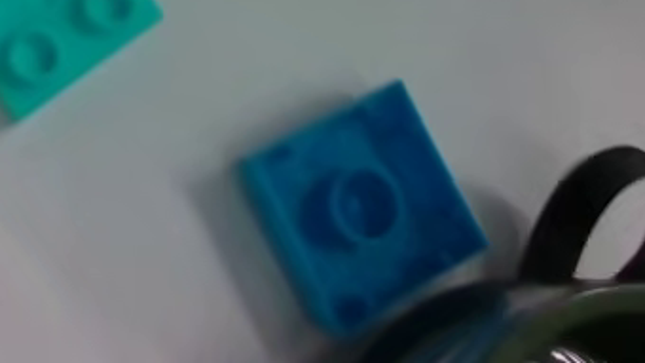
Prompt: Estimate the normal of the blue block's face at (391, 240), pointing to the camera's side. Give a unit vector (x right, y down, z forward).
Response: [0.34, -0.08, -0.94]

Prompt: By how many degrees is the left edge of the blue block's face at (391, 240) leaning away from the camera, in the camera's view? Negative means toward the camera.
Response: -23

